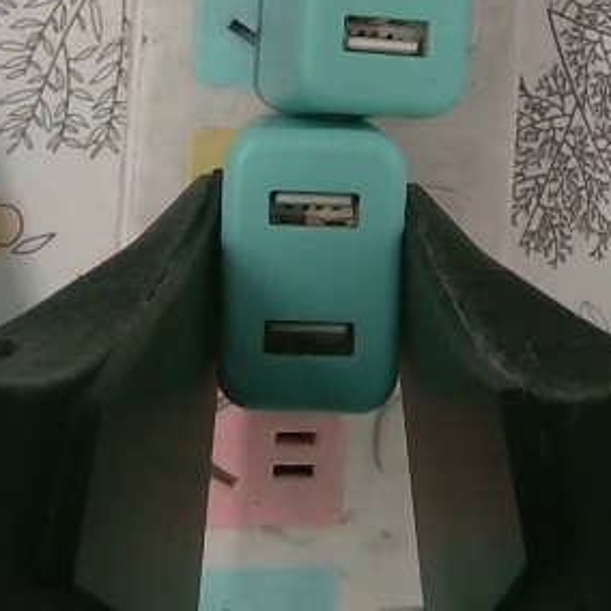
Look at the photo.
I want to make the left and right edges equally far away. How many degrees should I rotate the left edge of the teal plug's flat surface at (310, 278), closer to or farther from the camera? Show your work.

Normal (right, down, forward): (0.05, 0.23, -0.97)
Result: Turn it farther from the camera by 3°.

